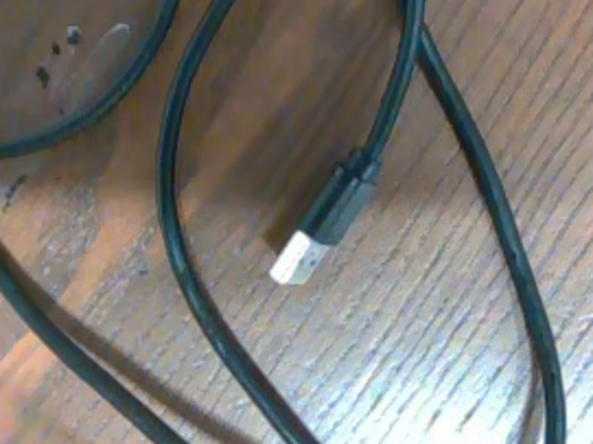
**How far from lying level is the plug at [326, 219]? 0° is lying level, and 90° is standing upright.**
5°.

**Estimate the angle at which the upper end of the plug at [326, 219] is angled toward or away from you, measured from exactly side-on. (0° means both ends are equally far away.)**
0°.

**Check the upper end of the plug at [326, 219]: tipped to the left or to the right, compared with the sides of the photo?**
Right.

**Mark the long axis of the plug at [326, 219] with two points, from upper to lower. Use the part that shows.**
[371, 156] and [281, 285]

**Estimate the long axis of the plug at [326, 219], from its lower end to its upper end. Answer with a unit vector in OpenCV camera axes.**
x=0.58, y=-0.81, z=-0.03

